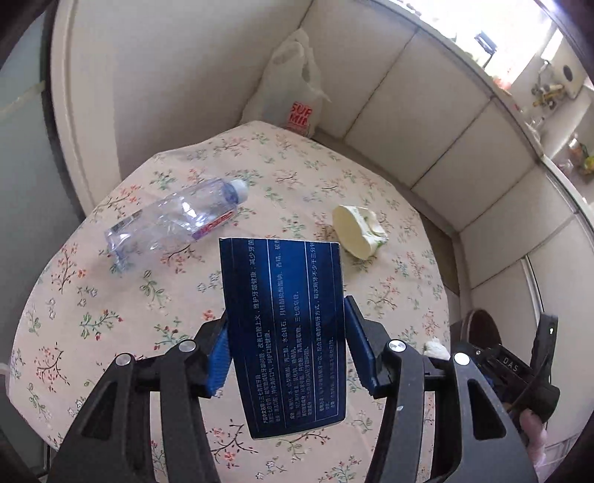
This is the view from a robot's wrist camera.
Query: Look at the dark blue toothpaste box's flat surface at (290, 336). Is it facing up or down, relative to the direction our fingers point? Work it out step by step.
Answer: Normal (right, down, forward): x=0.34, y=-0.13, z=-0.93
Fingers: x=-0.03, y=-0.25, z=0.97
Result: up
